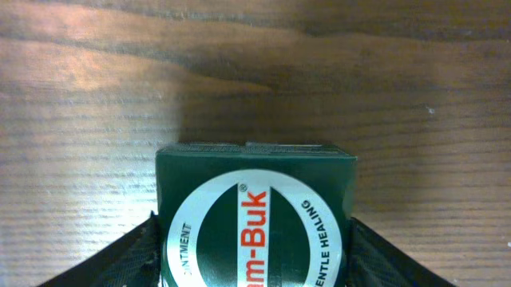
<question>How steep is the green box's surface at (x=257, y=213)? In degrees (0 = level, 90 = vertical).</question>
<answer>5°.</answer>
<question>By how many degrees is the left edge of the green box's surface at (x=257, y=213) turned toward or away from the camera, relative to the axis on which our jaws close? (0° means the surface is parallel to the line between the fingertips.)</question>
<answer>0°.</answer>
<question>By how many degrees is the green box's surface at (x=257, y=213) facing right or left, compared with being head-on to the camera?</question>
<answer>1° right.</answer>
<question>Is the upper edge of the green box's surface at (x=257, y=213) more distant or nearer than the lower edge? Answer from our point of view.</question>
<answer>Nearer.</answer>
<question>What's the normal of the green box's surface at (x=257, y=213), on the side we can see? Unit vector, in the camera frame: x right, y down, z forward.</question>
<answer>(0.00, 0.08, -1.00)</answer>
